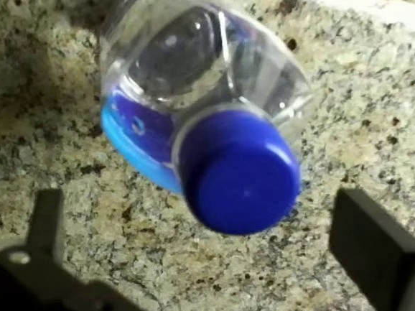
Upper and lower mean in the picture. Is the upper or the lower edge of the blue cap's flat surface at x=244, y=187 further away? lower
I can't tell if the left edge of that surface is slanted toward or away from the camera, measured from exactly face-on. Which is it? toward
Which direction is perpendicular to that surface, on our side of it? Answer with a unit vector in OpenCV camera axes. (0.19, 0.44, -0.88)
